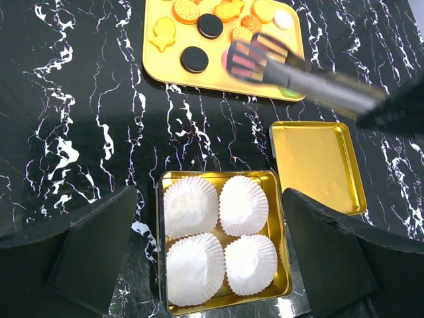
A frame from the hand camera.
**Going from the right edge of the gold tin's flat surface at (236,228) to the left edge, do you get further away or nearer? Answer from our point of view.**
Nearer.

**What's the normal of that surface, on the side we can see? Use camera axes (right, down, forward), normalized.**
x=0.29, y=-0.25, z=-0.92

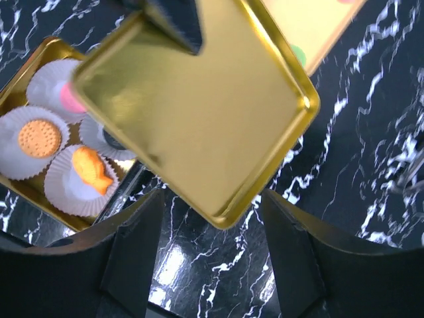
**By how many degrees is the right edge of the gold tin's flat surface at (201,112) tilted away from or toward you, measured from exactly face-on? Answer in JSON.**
{"direction": "away", "degrees": 27}

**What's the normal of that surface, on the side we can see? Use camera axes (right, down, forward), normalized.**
x=0.49, y=0.14, z=-0.86

